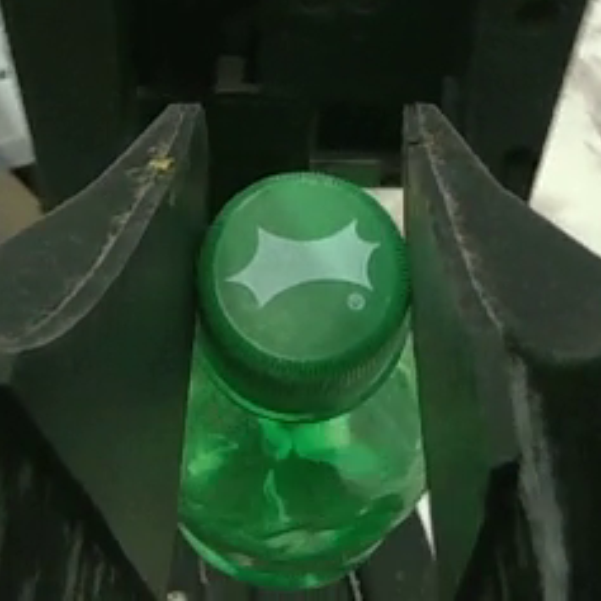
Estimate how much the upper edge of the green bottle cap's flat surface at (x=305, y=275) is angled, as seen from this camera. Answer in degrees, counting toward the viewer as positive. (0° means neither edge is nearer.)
-21
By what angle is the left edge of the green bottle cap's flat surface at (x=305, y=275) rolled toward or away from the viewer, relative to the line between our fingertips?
0°
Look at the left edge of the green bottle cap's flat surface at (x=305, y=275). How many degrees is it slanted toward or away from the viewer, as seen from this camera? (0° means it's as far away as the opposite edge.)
3° away from the viewer
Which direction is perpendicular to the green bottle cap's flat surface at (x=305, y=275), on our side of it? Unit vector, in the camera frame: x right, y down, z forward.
[-0.05, -0.33, -0.94]
